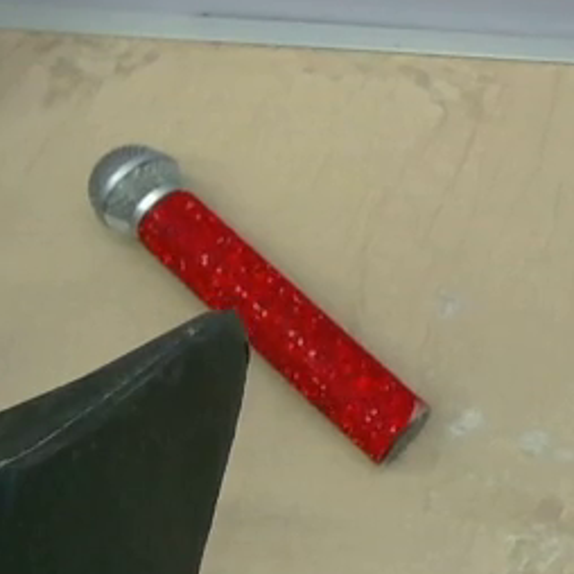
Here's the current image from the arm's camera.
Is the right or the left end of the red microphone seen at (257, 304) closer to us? Right
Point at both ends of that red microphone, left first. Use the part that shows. (102, 158) and (405, 442)
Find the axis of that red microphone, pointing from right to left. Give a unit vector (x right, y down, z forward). [-0.68, -0.64, 0.34]
